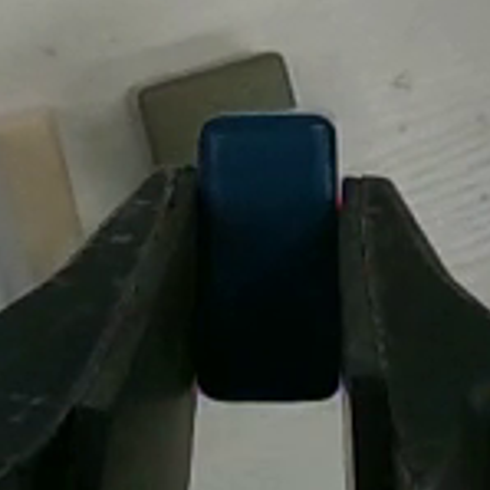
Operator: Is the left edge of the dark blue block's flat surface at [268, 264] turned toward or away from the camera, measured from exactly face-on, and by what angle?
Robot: 2 deg toward
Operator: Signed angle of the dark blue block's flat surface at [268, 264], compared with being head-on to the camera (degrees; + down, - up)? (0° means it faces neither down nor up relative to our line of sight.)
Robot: -1
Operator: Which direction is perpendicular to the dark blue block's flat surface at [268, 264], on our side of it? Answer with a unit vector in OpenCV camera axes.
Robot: [0.02, -0.04, -1.00]
